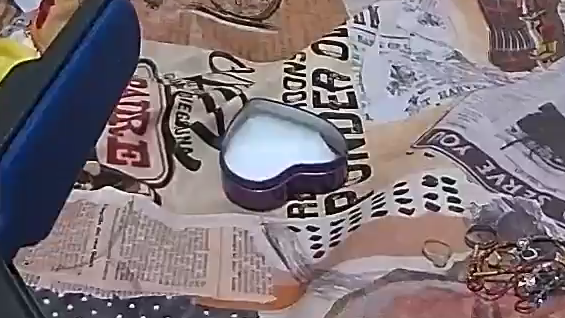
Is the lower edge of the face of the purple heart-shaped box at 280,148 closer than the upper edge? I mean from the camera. yep
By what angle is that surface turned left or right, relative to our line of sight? 2° left
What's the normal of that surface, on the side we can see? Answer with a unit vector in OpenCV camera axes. x=-0.02, y=-0.73, z=-0.68
